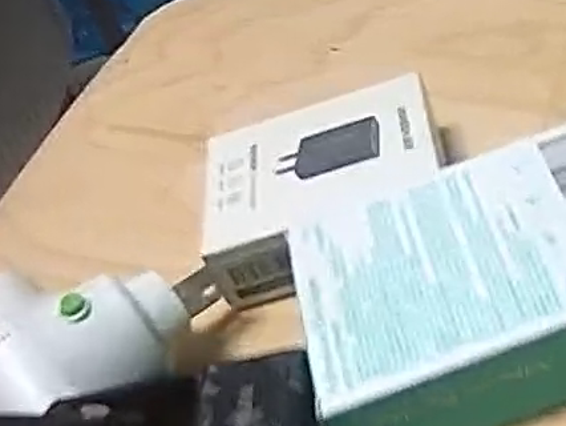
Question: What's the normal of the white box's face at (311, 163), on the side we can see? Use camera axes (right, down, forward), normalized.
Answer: [-0.37, -0.70, -0.62]

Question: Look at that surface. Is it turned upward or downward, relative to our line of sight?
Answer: Up.

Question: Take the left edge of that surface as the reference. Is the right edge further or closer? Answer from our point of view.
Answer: Closer.

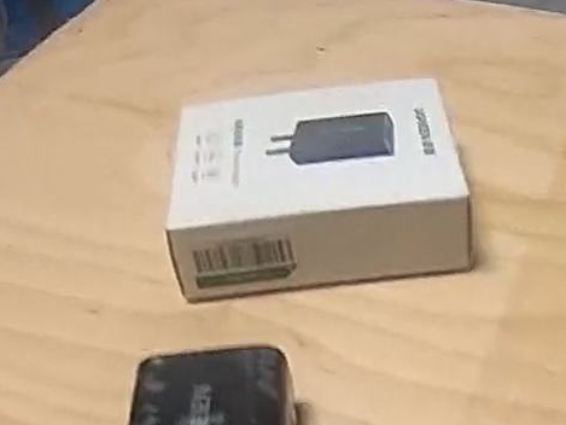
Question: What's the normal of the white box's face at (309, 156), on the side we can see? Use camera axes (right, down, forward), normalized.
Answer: [-0.14, -0.76, -0.64]

